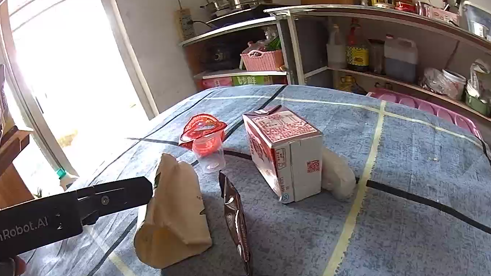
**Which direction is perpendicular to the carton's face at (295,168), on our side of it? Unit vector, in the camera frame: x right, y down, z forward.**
[0.23, 0.37, -0.90]

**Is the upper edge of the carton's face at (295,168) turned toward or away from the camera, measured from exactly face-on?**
toward

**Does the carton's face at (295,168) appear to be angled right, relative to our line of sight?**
yes

